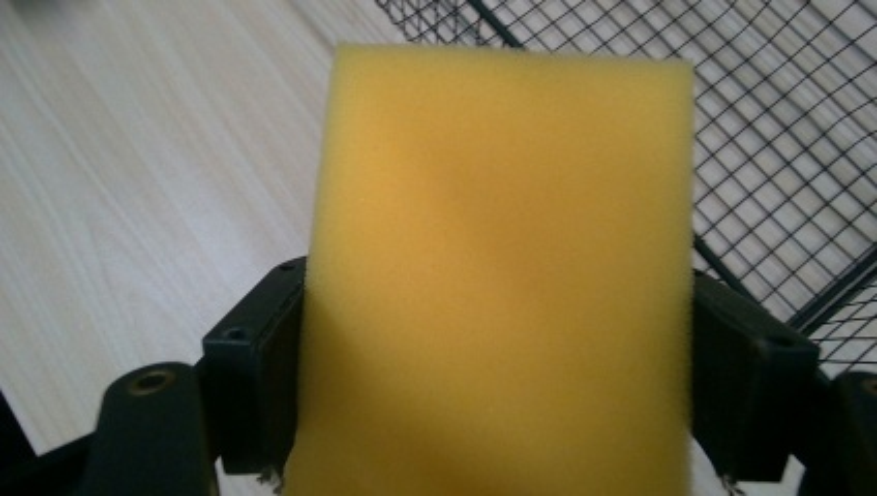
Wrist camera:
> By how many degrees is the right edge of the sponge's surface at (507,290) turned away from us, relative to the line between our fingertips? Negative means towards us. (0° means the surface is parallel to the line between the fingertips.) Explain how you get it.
Normal (right, down, forward): [-0.03, -0.03, -1.00]
Line between the fingertips: [1.00, 0.01, 0.01]
Result: -2
